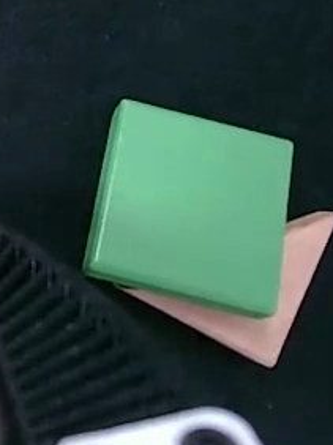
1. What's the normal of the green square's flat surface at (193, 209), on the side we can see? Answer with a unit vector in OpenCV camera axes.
(0.32, -0.17, -0.93)
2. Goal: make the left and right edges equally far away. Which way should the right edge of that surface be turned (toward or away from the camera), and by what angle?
Turn it toward the camera by 21 degrees
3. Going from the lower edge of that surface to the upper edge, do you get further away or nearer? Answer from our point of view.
Further away
